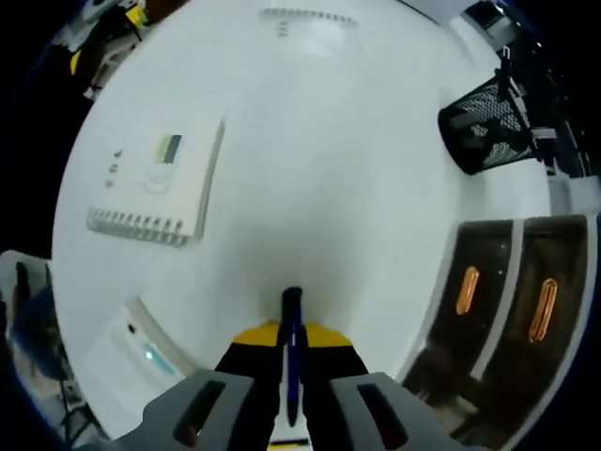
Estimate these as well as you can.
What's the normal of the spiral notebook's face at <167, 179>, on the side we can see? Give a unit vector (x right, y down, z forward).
[0.15, -0.08, -0.98]

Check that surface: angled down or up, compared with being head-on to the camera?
up

